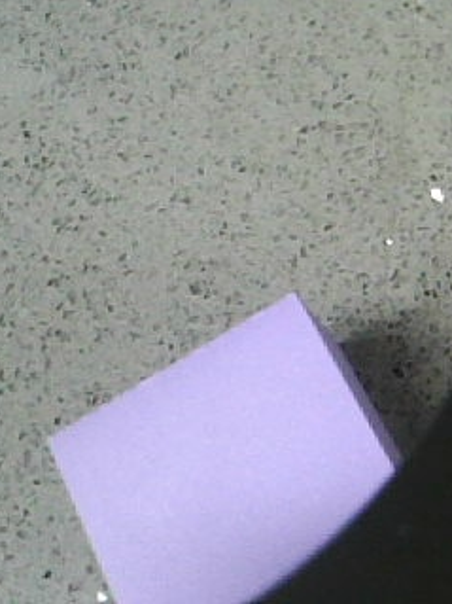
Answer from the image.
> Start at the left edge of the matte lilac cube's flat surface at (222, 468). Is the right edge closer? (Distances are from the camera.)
yes
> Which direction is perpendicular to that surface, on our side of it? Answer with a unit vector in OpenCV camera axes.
x=-0.27, y=-0.23, z=-0.94
